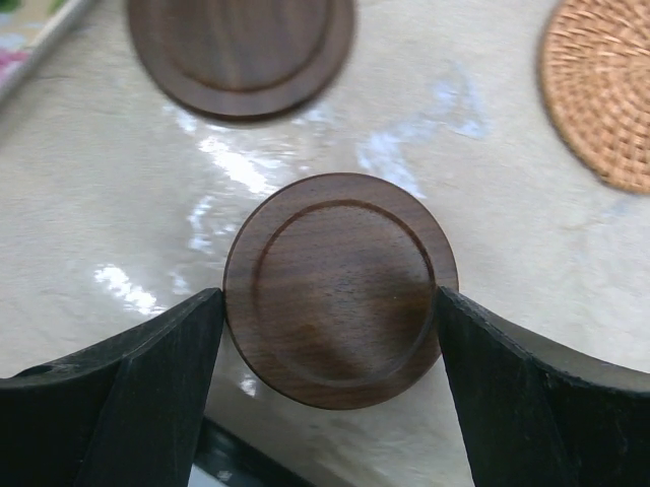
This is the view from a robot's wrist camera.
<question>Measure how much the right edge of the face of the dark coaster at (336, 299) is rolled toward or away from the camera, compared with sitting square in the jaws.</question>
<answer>away from the camera by 4 degrees</answer>
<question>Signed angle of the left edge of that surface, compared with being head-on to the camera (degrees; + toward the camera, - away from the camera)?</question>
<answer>4</answer>
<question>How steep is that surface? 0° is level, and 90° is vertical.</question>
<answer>2 degrees</answer>
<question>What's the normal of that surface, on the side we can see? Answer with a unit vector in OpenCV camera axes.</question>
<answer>x=0.05, y=-0.08, z=-1.00</answer>
